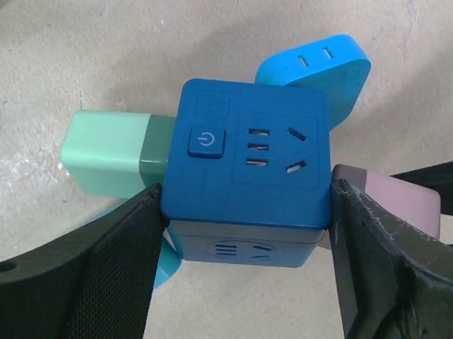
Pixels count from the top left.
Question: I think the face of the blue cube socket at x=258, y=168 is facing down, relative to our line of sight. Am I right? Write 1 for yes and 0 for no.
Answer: 0

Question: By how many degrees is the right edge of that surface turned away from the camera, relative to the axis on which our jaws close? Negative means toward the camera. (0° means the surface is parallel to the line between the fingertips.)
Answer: 5

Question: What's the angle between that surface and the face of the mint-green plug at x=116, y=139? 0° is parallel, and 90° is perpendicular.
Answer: 5 deg

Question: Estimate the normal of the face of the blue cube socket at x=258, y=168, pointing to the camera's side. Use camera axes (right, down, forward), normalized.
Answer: x=-0.01, y=-0.38, z=-0.92

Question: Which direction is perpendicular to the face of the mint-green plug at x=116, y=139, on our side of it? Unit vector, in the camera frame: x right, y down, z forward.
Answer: x=-0.09, y=-0.35, z=-0.93

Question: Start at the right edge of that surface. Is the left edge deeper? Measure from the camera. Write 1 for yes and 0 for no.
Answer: 1

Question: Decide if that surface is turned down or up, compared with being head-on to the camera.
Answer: Up

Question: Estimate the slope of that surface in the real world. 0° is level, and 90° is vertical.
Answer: 38 deg

